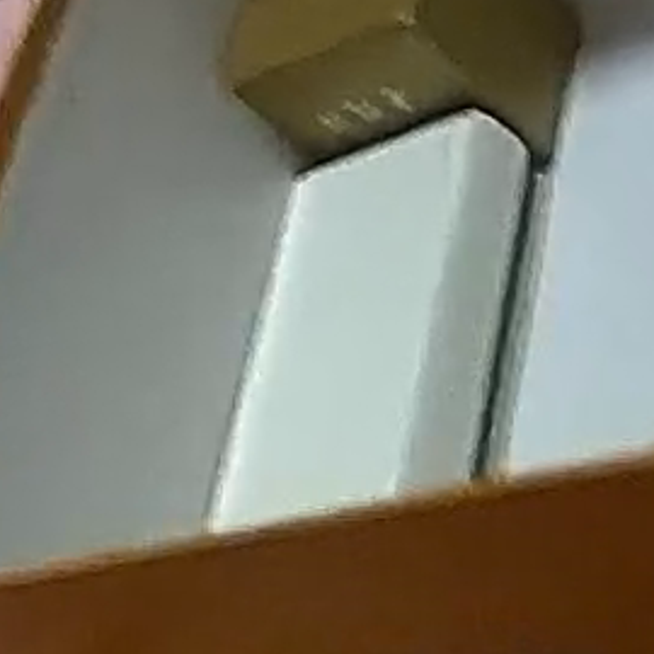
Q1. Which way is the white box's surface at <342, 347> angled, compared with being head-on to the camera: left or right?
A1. Left

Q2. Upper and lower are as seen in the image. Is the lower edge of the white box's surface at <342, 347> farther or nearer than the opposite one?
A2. Nearer

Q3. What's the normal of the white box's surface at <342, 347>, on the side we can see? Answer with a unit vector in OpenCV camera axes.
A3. (-0.66, -0.46, -0.59)

